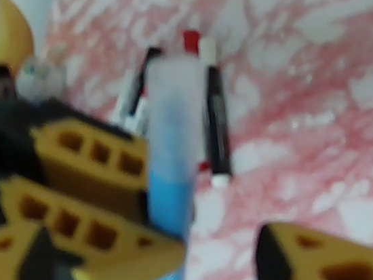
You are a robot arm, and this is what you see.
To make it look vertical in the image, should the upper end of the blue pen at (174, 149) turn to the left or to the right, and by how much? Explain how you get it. Ends: upper (181, 54); lower (166, 241)
Result: Turn it 5° to the left
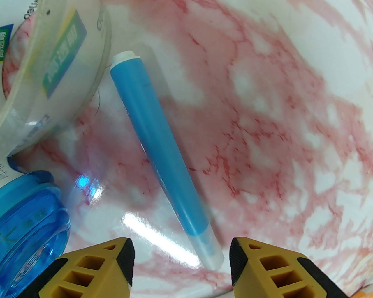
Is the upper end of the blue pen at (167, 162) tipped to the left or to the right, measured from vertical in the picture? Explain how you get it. Ends: upper (122, 52); lower (217, 270)
Result: To the left
